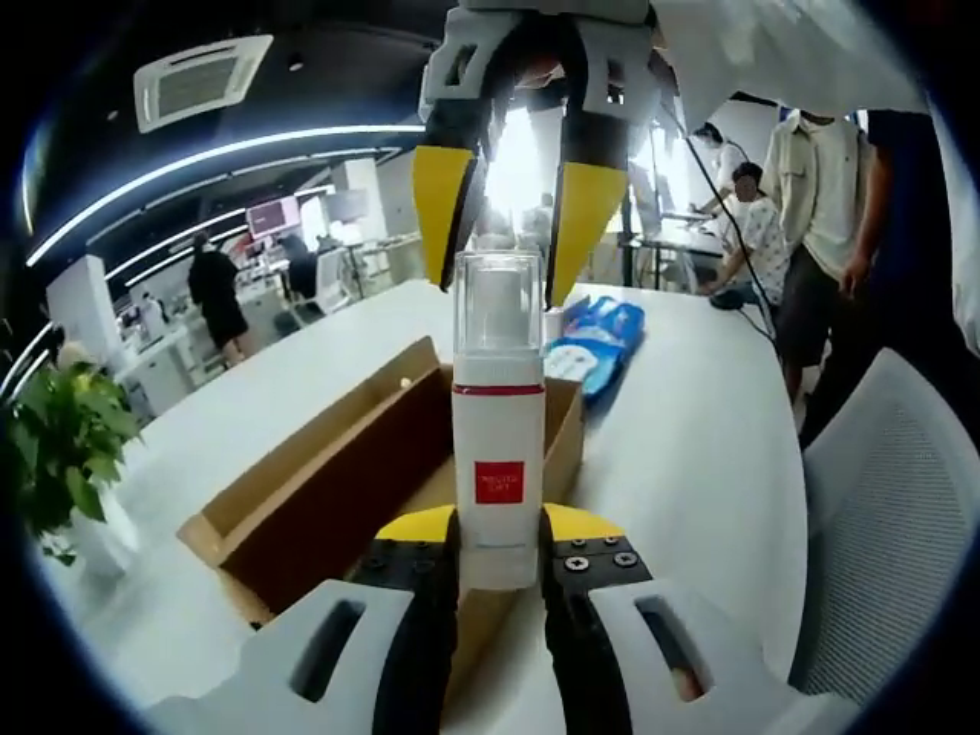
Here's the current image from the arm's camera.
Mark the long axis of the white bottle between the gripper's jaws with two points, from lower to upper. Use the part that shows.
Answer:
(498, 589) and (499, 251)
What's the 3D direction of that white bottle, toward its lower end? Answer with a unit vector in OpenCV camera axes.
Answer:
(0.00, 1.00, 0.09)
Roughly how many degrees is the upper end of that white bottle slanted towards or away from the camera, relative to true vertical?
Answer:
Away by 23°.
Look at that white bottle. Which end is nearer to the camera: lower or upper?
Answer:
Upper.
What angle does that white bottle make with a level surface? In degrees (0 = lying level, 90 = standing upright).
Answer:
65°.
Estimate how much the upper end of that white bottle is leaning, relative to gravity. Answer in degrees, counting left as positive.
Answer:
-11
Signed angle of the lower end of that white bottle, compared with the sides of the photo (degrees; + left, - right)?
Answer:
0
